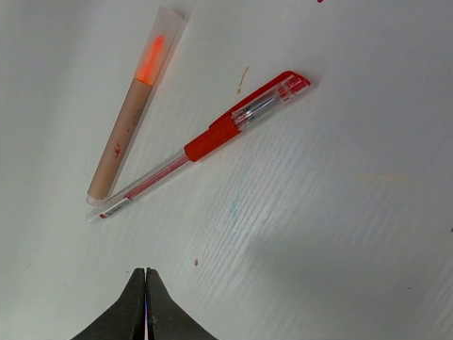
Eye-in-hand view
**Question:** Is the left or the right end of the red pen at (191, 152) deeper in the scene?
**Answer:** left

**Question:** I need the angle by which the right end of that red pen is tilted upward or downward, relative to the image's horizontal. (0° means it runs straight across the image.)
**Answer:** up by 35°

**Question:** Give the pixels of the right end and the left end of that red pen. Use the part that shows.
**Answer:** (305, 74) and (90, 222)

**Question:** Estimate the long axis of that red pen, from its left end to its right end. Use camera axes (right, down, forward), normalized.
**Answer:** (0.80, -0.49, -0.35)

